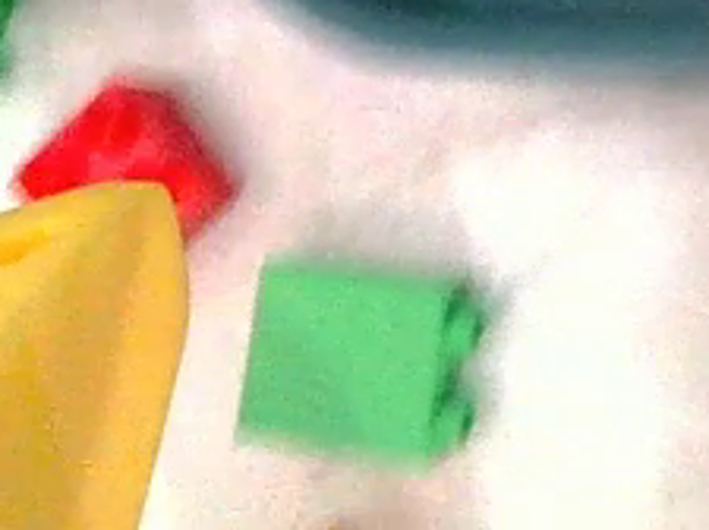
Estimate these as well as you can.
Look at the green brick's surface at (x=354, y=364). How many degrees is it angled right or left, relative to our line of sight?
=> left by 24°
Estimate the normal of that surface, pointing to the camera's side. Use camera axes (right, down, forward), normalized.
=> x=-0.40, y=0.05, z=-0.92
